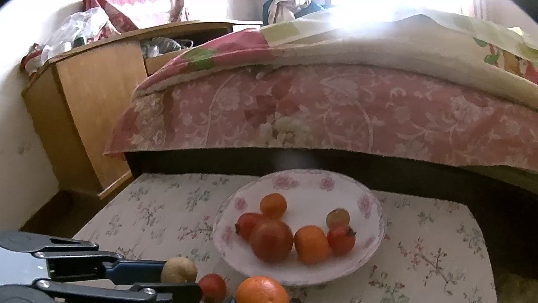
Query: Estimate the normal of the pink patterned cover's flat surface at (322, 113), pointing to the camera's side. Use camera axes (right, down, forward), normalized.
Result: x=-0.41, y=0.05, z=-0.91
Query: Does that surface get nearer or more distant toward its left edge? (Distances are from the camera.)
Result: More distant.
